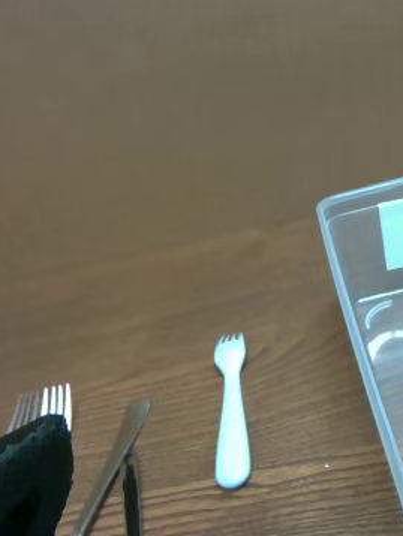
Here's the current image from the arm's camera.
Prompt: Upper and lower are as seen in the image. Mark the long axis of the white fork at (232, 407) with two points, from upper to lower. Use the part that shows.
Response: (229, 333) and (235, 488)

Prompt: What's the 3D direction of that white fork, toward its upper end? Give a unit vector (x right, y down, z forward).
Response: x=0.03, y=-0.46, z=0.89

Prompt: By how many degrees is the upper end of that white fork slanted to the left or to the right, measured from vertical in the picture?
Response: To the left by 2°.

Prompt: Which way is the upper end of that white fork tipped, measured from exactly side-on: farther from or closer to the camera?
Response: Farther from the camera.

